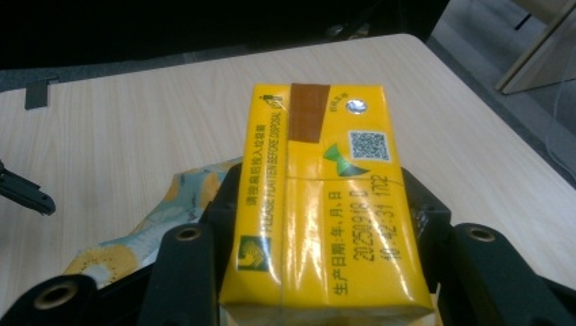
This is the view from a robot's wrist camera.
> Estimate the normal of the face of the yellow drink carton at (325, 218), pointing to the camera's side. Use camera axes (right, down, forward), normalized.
x=-0.04, y=-0.49, z=-0.87
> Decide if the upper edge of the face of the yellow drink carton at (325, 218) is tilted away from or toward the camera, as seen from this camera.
Away from the camera.
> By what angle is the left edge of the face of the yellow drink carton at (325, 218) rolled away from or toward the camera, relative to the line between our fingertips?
Away from the camera by 3°.
